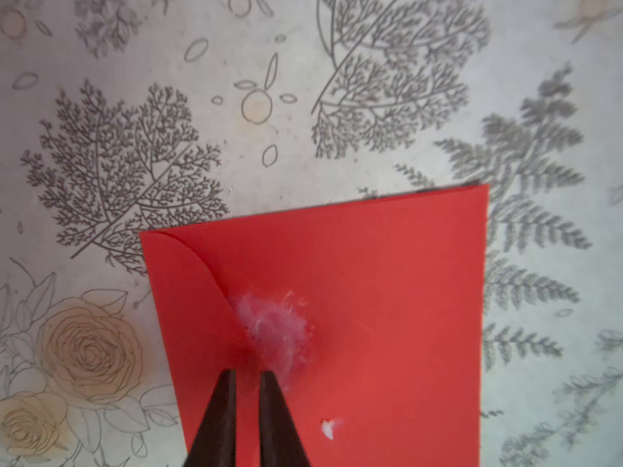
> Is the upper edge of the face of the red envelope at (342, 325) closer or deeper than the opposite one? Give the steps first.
Normal (right, down, forward): (0.18, 0.29, -0.94)
Result: closer
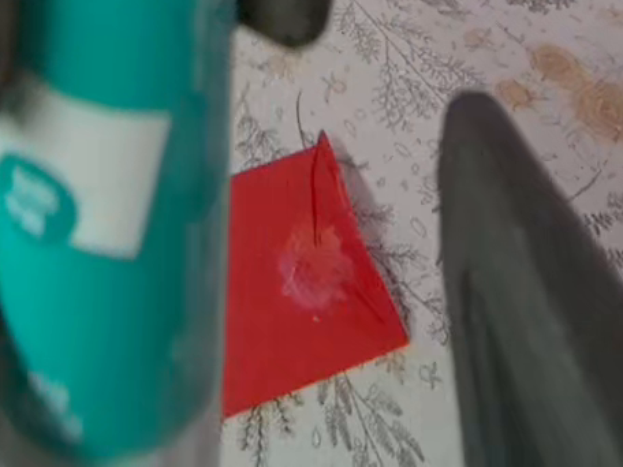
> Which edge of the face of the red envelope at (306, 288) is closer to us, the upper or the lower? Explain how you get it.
Normal (right, down, forward): (0.00, -0.60, -0.80)
Result: the lower edge
